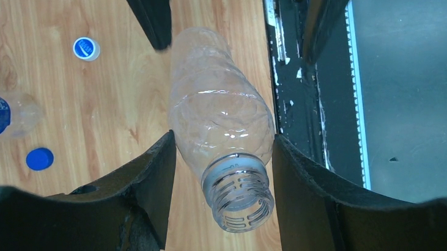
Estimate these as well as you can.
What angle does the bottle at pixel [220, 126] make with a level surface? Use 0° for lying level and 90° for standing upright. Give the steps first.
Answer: Ends: lower [250, 230]; upper [191, 27]
Axis, upper to lower (right, down, forward): [0.23, 0.76, -0.61]
Up: [0.06, 0.10, -0.99]
Result: 44°.
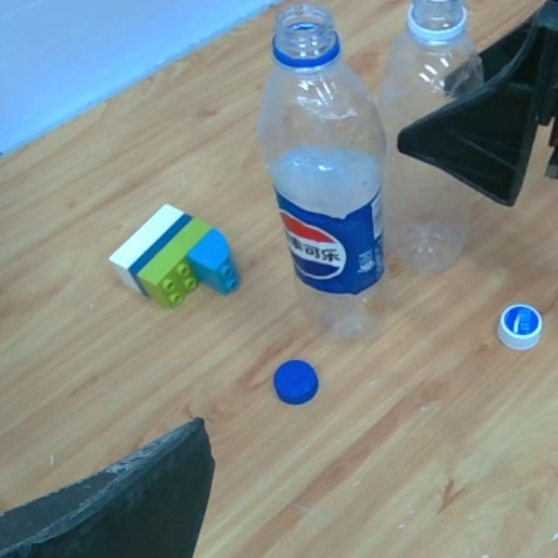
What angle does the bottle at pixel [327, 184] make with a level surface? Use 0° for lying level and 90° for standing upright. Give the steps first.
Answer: Ends: upper [302, 4]; lower [348, 342]
Axis, lower to upper (right, down, forward): [-0.16, -0.69, -0.71]
Up: [-0.18, -0.60, -0.78]
Result: 83°.
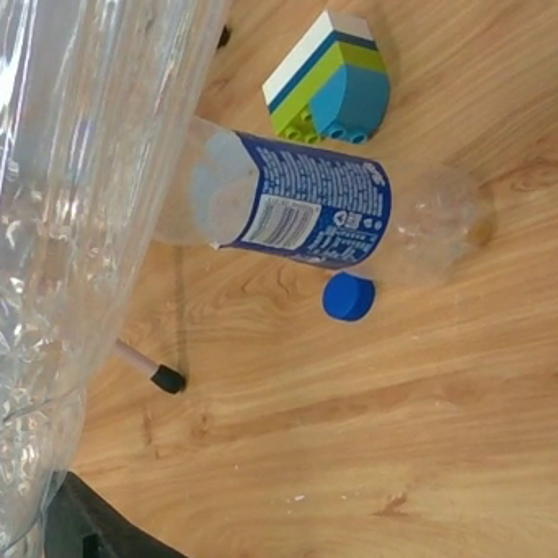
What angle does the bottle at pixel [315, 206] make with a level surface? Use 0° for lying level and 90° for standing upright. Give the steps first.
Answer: Ends: right [482, 244]; left [170, 173]
Axis, left to right (right, down, forward): [0.78, 0.19, 0.60]
Up: [-0.78, -0.16, -0.60]
Result: 89°.
